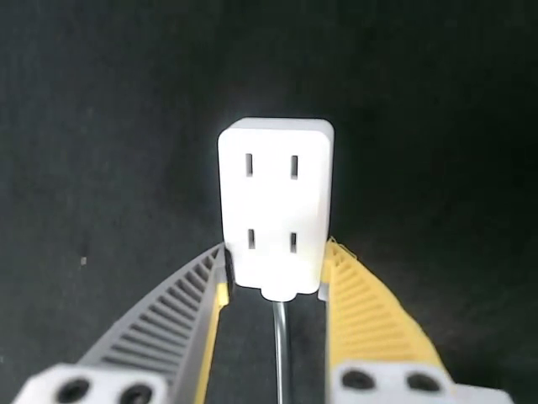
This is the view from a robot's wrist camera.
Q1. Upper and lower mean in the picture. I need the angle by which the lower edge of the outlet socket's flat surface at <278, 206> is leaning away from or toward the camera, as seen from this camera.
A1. Away by 27°

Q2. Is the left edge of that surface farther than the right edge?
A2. Yes

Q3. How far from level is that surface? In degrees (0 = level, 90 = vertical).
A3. 9°

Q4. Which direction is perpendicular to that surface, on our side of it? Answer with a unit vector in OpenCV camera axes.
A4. x=-0.17, y=0.45, z=-0.88

